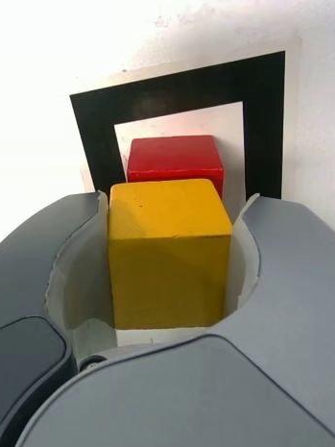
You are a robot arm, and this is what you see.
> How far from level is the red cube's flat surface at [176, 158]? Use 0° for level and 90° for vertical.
89 degrees
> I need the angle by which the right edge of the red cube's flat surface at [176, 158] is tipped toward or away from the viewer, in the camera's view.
Toward by 2 degrees
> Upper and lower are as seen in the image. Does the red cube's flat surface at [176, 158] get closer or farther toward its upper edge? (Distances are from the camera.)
Farther
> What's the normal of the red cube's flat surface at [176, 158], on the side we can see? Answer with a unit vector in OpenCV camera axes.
(-0.01, -0.85, -0.53)
